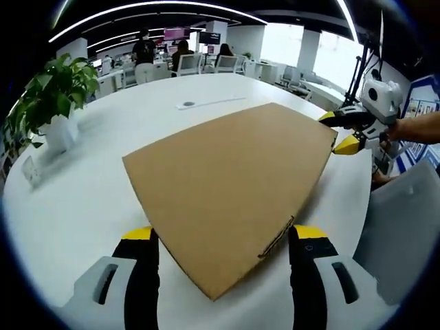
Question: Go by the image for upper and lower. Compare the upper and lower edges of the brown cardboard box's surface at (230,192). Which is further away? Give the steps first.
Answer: Normal (right, down, forward): (0.04, -0.72, -0.69)
Result: Upper.

